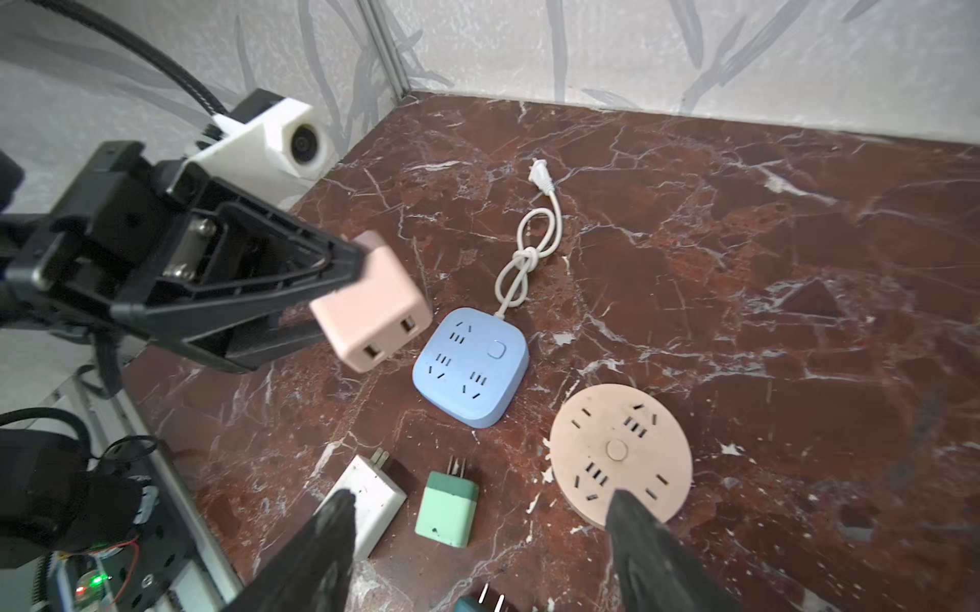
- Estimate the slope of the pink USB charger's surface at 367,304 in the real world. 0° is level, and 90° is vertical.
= 15 degrees
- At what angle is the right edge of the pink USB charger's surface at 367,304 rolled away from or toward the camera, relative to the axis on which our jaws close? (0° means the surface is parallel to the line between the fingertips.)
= 4 degrees toward
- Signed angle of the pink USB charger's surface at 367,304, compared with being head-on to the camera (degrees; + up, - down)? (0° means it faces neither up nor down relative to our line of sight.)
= 26
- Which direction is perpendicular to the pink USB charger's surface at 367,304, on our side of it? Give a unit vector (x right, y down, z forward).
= [-0.03, -0.41, -0.91]
